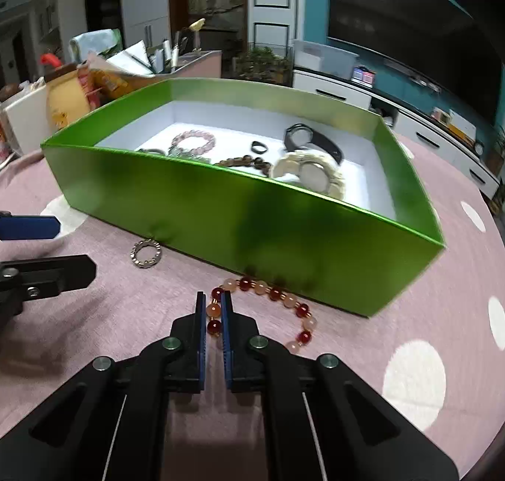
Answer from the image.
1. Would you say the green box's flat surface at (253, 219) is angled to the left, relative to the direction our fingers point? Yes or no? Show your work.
Normal (right, down, forward): [-0.32, 0.70, -0.63]
Fingers: [-0.16, -0.26, 0.95]
Result: yes
